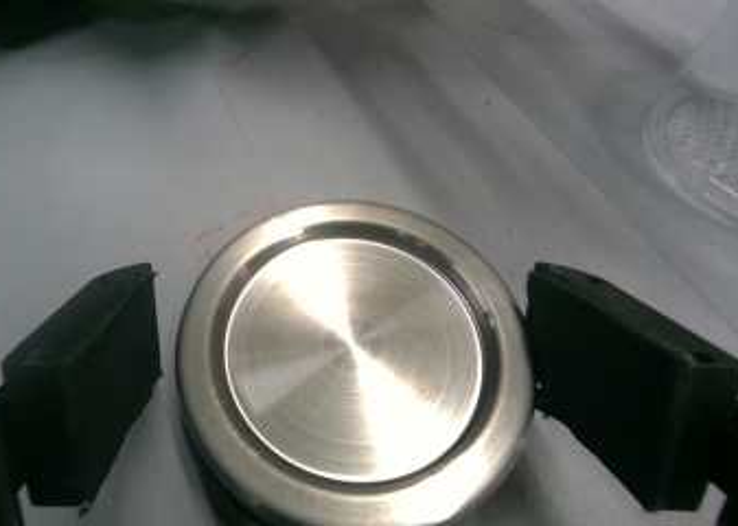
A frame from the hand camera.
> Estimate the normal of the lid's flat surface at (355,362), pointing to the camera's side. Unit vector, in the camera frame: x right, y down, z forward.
[0.12, -0.52, -0.85]
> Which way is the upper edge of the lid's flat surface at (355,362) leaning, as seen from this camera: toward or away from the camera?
Away from the camera.
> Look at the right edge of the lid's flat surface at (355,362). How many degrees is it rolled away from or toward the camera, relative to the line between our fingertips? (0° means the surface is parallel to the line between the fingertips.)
Toward the camera by 1 degree.
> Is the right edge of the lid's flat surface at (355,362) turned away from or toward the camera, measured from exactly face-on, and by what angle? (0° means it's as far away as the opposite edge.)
Away from the camera by 6 degrees.
